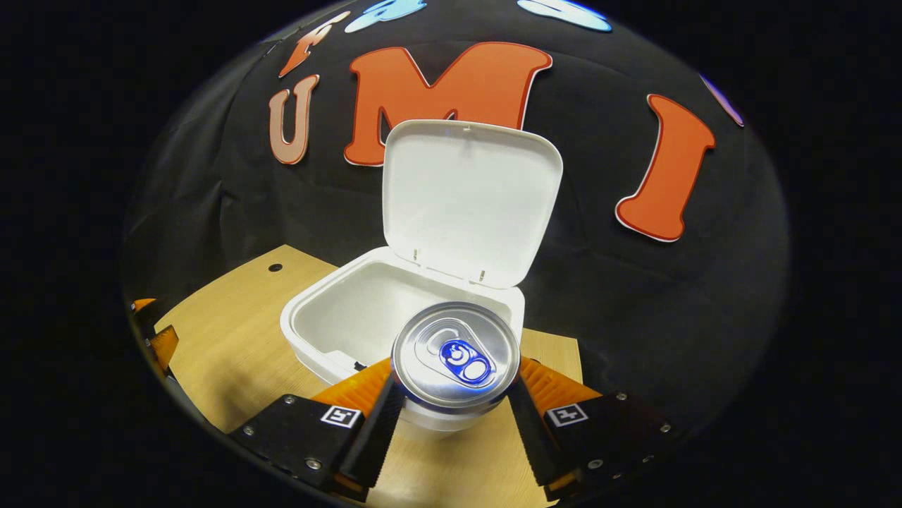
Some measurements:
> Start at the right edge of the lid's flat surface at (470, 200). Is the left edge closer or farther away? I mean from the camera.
farther away
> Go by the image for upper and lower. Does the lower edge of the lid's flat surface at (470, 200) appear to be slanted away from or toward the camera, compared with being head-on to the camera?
away
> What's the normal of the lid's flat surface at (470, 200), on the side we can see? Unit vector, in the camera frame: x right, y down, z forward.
(-0.40, 0.45, -0.80)
